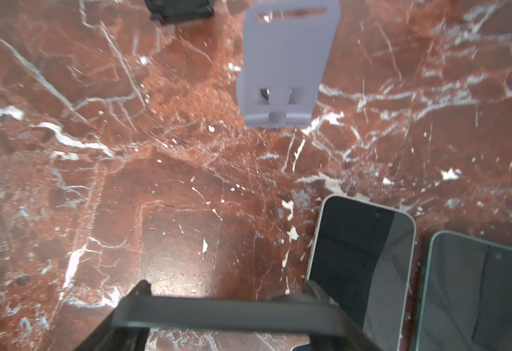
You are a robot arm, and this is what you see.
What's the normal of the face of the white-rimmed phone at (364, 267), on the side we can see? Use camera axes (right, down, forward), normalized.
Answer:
[0.02, -0.17, -0.98]
